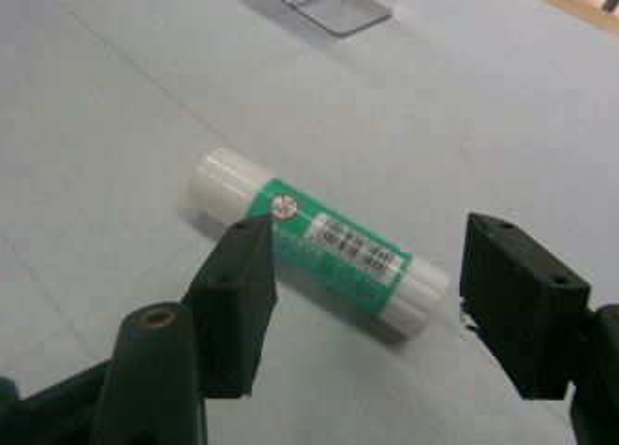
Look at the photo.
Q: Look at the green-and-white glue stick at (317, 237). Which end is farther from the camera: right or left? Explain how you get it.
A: Ends: left (200, 161); right (434, 312)
Axis, right to left (right, down, forward): (-0.82, -0.52, 0.25)
Result: left
